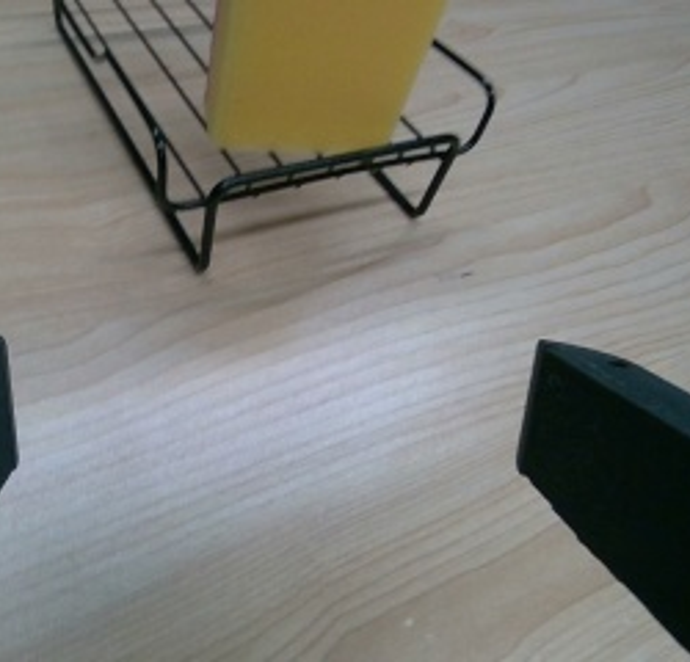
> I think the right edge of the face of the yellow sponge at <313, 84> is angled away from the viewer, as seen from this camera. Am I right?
yes
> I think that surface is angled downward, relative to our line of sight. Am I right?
yes
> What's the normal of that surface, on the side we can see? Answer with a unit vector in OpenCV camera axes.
x=0.24, y=0.79, z=-0.56
